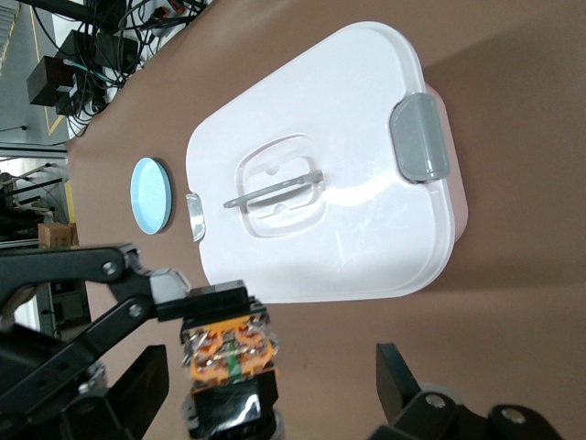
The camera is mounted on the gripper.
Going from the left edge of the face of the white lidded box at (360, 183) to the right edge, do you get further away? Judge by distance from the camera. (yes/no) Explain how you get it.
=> Normal (right, down, forward): x=-0.68, y=0.06, z=-0.74
Result: No
